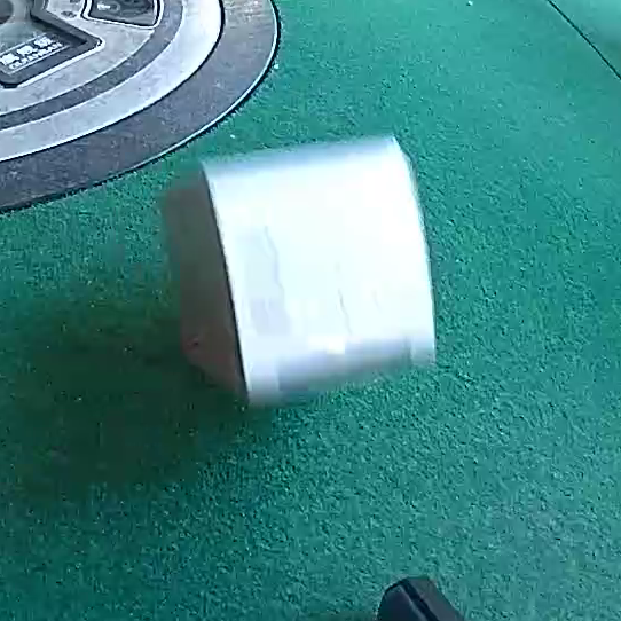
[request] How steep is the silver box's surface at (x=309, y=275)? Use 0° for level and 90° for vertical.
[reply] 31 degrees
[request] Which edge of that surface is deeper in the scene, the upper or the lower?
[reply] Upper
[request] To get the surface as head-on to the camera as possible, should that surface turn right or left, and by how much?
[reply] Turn it left by 22 degrees
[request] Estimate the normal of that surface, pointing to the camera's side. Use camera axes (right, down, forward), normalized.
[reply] [0.37, -0.15, -0.91]
